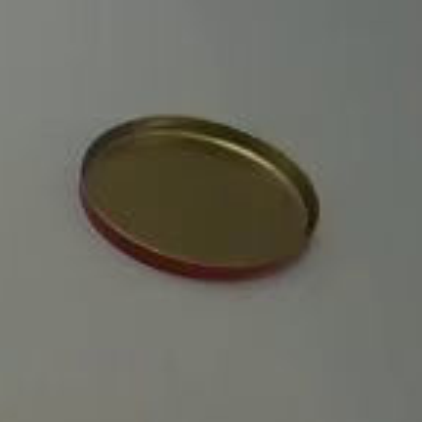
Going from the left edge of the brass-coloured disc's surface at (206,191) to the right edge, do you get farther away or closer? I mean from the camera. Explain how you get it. Normal (right, down, forward): x=0.27, y=-0.73, z=-0.63
Result: Farther away.
